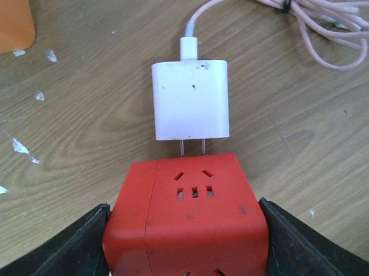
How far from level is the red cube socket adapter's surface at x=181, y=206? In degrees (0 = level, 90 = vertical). 72°
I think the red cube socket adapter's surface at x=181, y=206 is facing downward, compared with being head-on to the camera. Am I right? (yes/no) no
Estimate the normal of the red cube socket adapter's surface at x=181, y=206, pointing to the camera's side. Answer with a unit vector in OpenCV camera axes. [-0.08, -0.93, -0.36]
